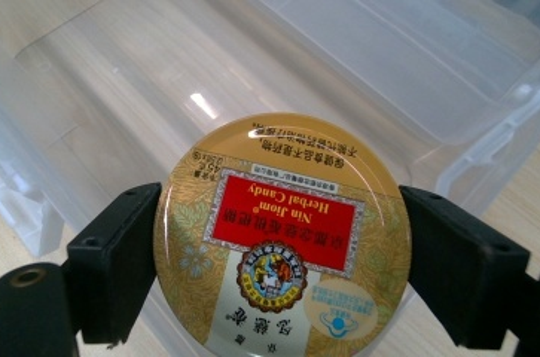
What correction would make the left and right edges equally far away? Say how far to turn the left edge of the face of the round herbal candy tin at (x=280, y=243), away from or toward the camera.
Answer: Turn it 6 degrees away from the camera.
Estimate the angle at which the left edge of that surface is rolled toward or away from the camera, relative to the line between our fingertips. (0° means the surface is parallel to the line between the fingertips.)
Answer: 0 degrees.
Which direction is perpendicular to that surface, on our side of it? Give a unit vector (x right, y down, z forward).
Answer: x=0.08, y=-0.21, z=-0.97
